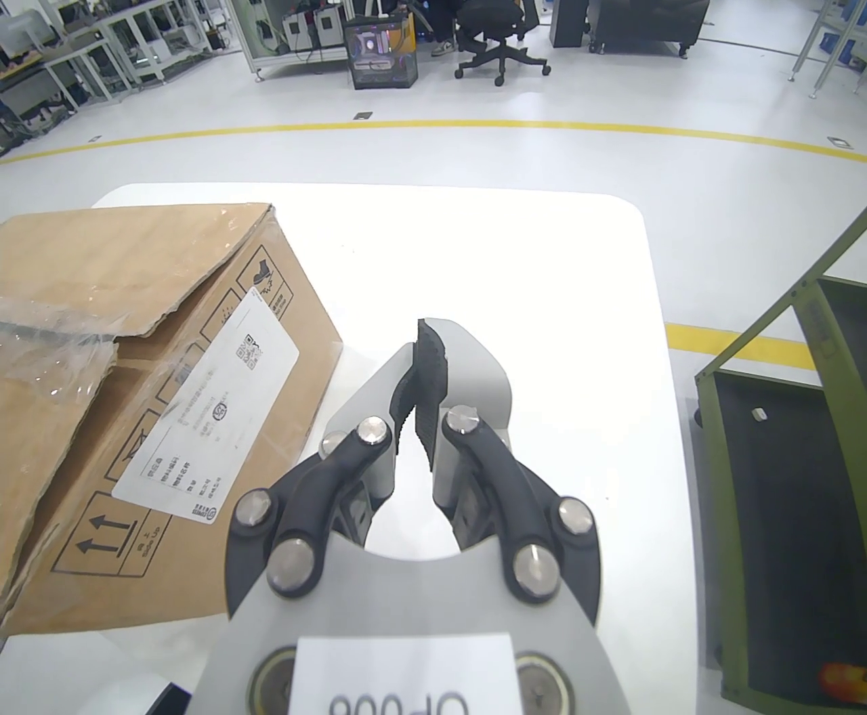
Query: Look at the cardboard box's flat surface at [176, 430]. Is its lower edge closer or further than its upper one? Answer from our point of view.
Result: Further.
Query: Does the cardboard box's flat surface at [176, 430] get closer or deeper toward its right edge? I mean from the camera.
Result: Deeper.
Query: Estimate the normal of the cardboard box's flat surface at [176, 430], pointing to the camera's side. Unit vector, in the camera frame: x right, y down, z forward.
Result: x=0.97, y=0.13, z=-0.20
